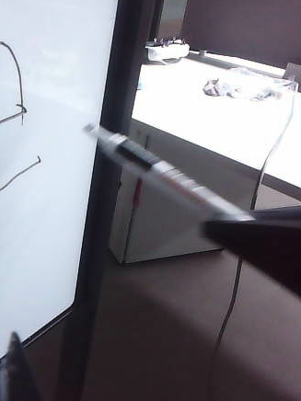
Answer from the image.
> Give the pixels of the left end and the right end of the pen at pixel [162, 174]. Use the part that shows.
[86, 126] and [247, 228]
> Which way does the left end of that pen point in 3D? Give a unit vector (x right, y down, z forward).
[-0.80, -0.56, 0.21]
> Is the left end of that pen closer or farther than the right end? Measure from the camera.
farther
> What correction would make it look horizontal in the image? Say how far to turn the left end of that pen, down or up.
turn it down by 32°
